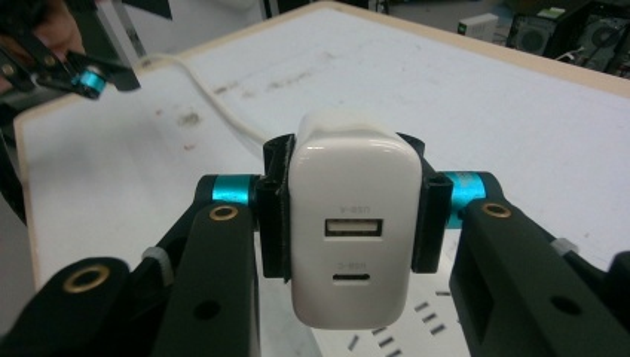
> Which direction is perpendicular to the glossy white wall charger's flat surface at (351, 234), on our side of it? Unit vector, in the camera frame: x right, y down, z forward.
(-0.02, 0.32, -0.95)
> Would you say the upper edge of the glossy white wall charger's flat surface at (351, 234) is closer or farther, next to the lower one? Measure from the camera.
closer
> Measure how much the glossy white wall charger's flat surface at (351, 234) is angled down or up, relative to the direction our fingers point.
1° down
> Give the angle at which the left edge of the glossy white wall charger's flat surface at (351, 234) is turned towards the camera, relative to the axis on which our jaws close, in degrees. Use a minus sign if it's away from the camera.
-2
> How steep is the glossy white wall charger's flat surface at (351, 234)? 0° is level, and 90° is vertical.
64°
